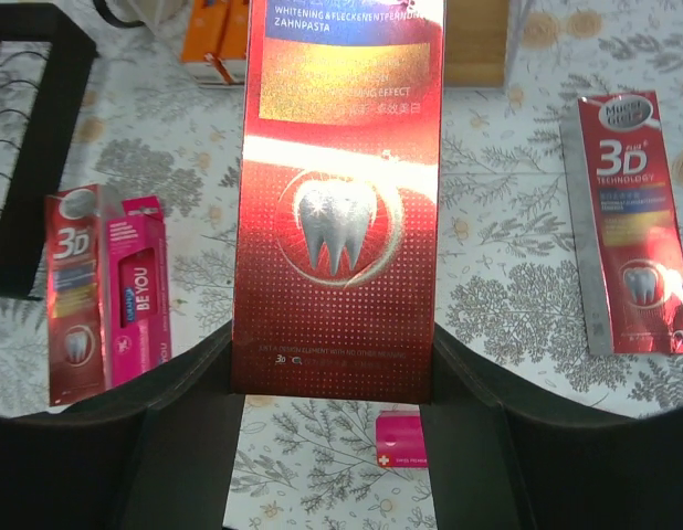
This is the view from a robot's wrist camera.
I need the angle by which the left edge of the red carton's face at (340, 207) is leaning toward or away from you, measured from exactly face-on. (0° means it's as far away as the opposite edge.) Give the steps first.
Normal (right, down, forward): [-0.01, -0.02, -1.00]
Result: Away from me by 1 deg
